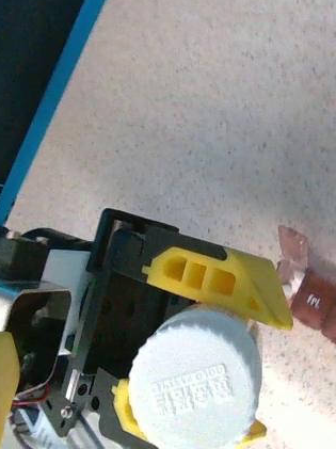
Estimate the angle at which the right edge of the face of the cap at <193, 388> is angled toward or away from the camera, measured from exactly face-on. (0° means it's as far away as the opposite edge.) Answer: toward the camera by 13°
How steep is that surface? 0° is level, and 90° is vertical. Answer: 26°
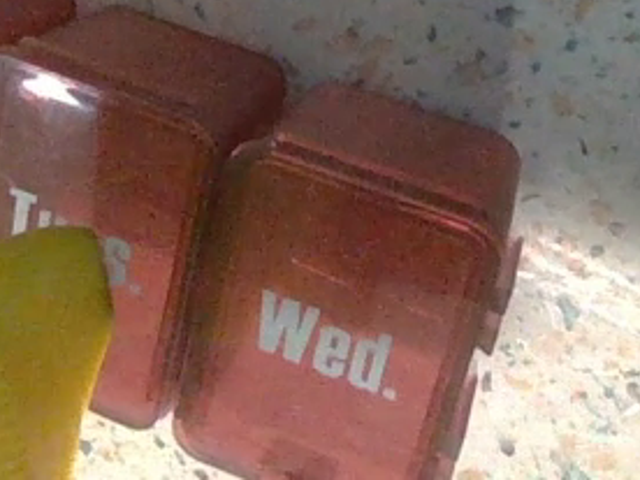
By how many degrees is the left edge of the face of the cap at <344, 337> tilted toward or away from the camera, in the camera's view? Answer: away from the camera by 21°
